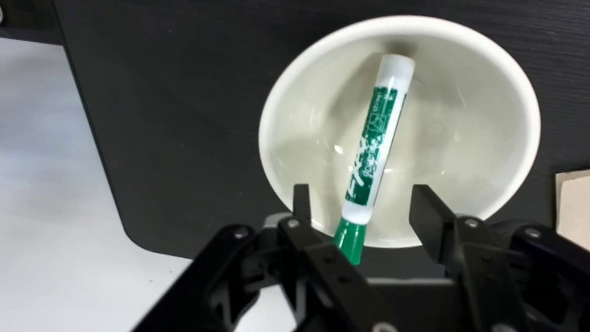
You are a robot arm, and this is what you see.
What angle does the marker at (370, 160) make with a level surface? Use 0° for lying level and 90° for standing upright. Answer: 24 degrees
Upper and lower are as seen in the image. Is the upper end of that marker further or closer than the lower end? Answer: closer
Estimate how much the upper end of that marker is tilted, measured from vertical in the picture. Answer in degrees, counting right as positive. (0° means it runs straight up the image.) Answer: 15
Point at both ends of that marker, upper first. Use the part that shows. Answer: (399, 55) and (343, 260)
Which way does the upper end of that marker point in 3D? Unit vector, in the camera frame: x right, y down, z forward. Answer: [0.21, -0.95, -0.21]
